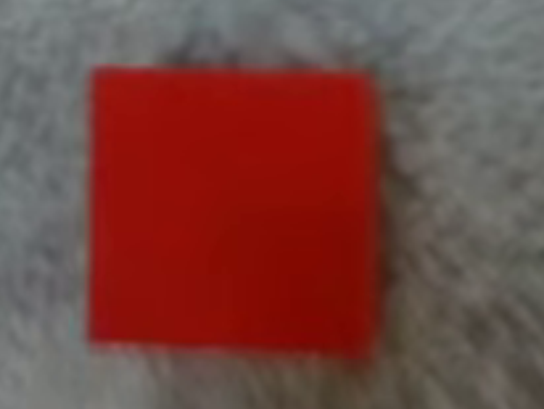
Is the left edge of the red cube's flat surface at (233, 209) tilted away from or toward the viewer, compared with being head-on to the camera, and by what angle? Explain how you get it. Normal (right, down, forward): x=-0.10, y=-0.04, z=-0.99
Result: Away by 7 deg.
